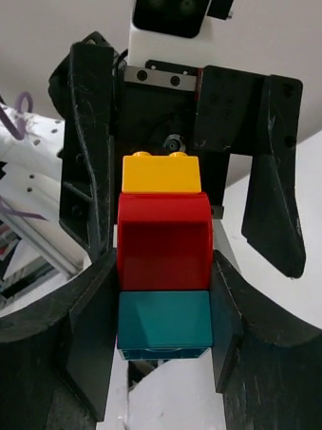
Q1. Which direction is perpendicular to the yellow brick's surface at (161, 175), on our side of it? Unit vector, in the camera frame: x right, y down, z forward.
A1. x=-0.01, y=-0.71, z=-0.70

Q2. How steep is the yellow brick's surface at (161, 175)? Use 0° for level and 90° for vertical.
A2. 35°

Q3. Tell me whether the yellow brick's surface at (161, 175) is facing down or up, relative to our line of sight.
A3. Up

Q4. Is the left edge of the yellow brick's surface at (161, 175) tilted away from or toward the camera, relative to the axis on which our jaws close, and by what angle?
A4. 2° toward

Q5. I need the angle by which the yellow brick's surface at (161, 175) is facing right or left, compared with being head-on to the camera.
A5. 1° left

